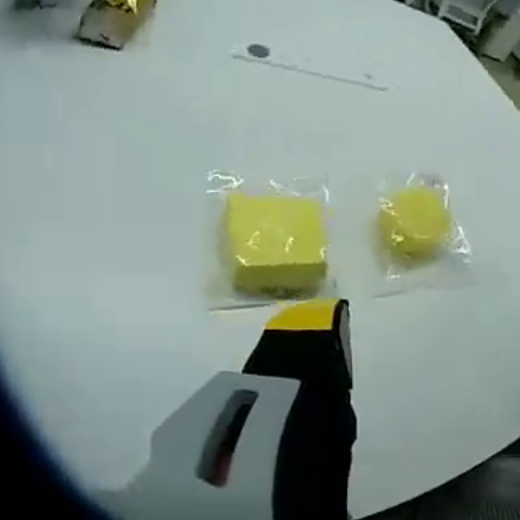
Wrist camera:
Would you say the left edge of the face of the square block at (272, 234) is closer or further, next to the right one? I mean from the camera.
Closer.
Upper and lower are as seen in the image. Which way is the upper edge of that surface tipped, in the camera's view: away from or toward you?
Away.
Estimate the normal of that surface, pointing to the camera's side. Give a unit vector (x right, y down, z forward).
[0.09, -0.48, -0.87]
